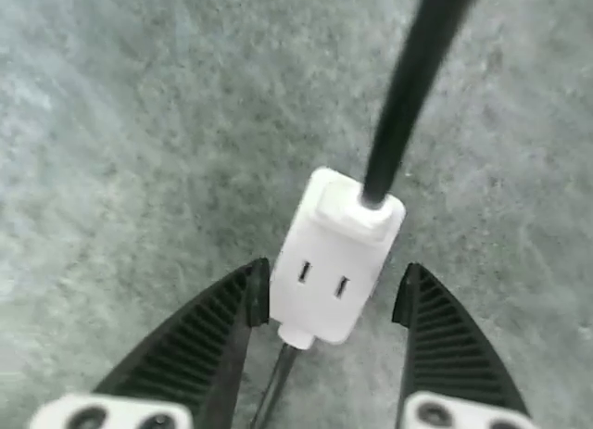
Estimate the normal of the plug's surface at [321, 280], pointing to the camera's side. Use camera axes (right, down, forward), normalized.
(-0.17, 0.20, -0.96)

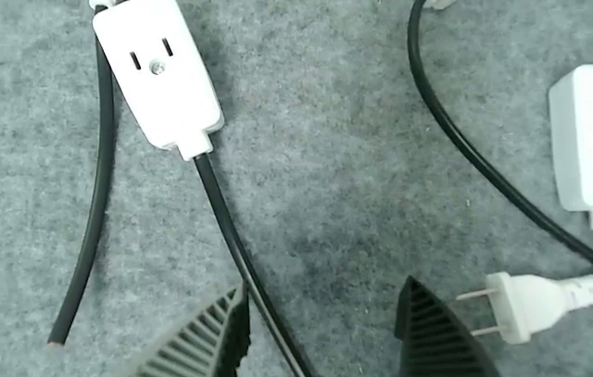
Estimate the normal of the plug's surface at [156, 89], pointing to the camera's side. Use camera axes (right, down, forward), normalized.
(0.05, 0.01, -1.00)

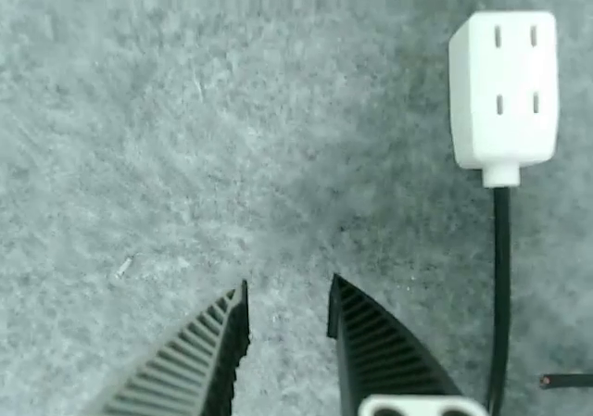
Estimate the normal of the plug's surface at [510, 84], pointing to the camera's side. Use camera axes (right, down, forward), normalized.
(-0.03, -0.01, -1.00)

